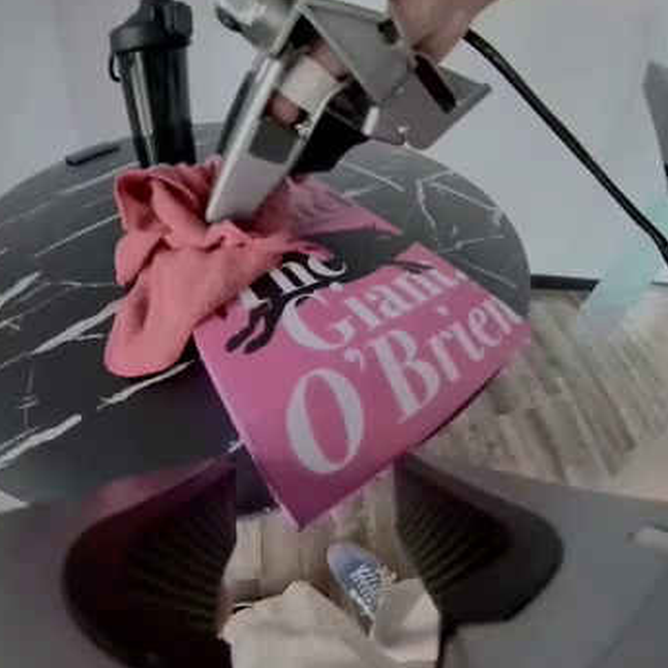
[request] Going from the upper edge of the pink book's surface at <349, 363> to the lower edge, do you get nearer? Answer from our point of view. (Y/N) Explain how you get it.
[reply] Normal (right, down, forward): [0.09, -0.62, -0.78]
Result: Y
